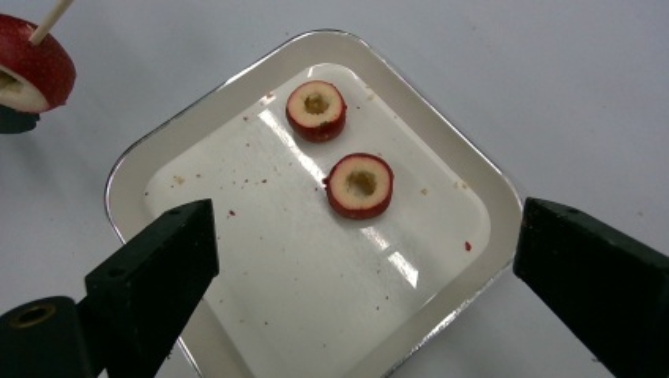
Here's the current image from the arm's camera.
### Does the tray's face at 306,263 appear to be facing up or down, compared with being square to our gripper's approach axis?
up

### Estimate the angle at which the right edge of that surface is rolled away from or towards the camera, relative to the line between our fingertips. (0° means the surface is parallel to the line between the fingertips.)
3 degrees towards

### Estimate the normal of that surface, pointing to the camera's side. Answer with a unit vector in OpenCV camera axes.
[-0.05, -0.32, -0.95]

